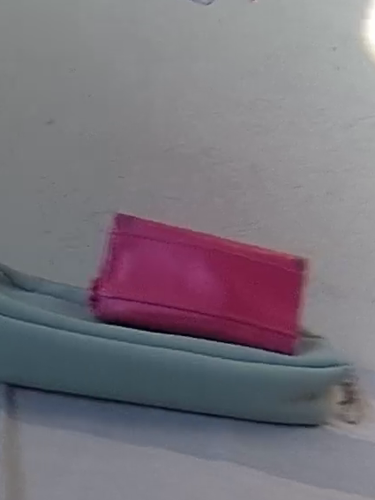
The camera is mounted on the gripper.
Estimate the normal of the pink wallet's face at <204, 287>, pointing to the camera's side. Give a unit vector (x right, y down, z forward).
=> (0.21, -0.28, -0.94)
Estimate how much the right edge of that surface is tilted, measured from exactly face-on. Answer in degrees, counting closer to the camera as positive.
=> -14
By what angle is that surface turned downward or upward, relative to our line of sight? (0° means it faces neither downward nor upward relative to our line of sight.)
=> Up by 13 deg
